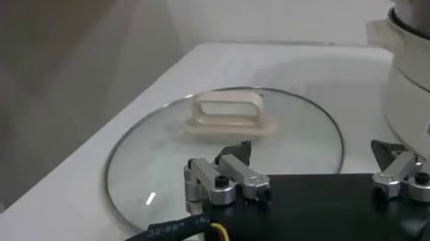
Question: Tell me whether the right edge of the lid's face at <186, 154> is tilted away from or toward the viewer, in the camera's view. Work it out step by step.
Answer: Normal (right, down, forward): (-0.13, -0.82, -0.55)
Result: toward the viewer

